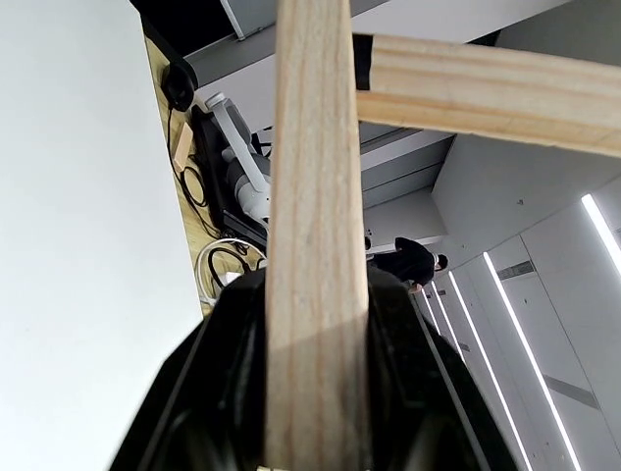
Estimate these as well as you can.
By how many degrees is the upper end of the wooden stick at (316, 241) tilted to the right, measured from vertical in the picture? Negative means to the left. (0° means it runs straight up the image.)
-1
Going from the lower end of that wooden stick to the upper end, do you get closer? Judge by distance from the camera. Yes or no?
No.
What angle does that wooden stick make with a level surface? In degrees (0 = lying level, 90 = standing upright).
14 deg.
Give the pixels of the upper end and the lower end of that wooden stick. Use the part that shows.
(310, 0) and (321, 470)
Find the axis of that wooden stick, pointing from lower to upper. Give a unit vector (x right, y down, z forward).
x=-0.02, y=-0.93, z=0.35
